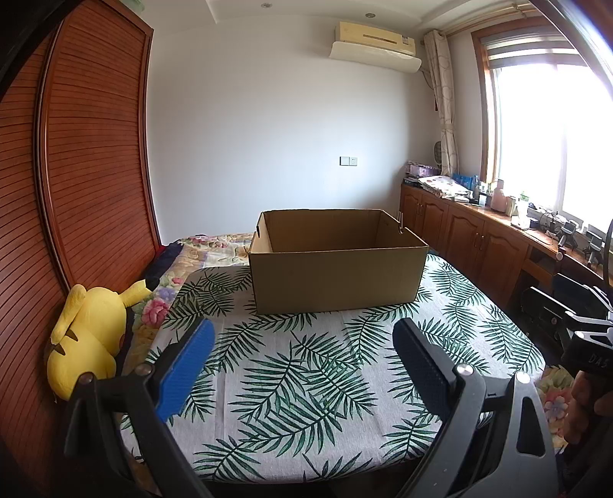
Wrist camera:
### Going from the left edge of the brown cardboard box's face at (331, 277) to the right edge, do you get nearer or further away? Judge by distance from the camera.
further away

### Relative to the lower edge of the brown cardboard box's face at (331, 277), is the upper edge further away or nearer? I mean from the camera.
nearer

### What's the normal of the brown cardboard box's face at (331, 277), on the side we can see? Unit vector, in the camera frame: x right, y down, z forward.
[0.10, 0.46, -0.88]

